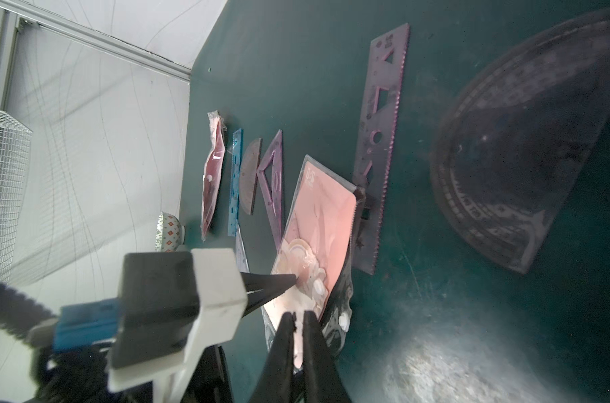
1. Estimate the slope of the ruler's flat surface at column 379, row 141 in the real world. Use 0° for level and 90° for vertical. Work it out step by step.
Normal (right, down, forward): x=-0.75, y=-0.10, z=-0.65
Up: x=-0.75, y=-0.10, z=-0.65
Result: 0 degrees
